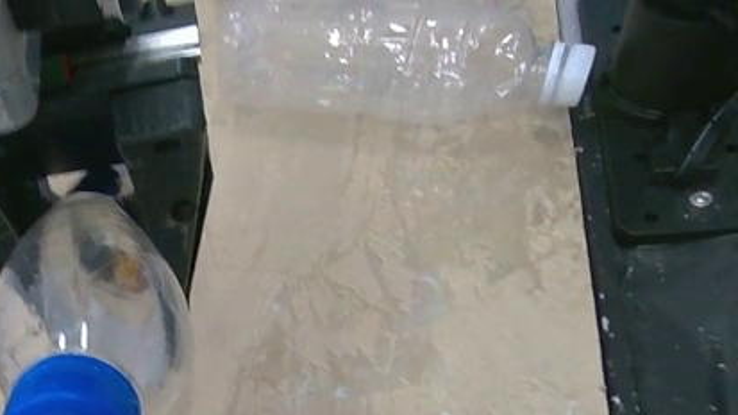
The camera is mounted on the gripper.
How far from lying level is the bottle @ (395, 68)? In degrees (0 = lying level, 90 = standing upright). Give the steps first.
Ends: left (222, 65); right (590, 72)
Axis, right to left (right, down, forward): (-0.94, -0.14, 0.31)
Up: (-0.05, -0.68, -0.73)
Result: 4°
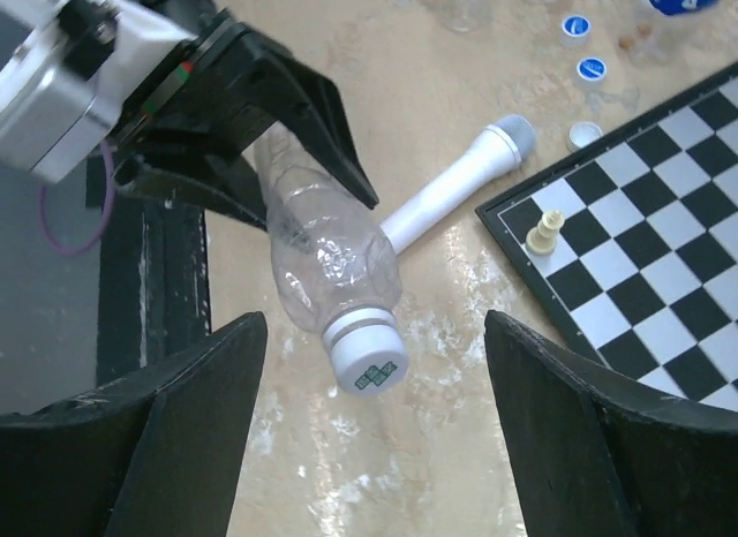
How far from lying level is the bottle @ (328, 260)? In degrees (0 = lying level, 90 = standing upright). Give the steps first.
Ends: upper (272, 125); lower (382, 391)
Axis, lower to upper (right, down, forward): (-0.35, -0.73, 0.59)
Up: (-0.11, -0.30, -0.95)
Result: 17°
